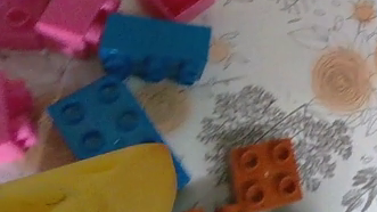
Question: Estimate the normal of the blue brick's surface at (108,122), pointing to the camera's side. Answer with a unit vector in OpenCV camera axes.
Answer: (0.13, -0.30, -0.95)

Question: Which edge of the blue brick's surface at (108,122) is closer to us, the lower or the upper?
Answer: lower

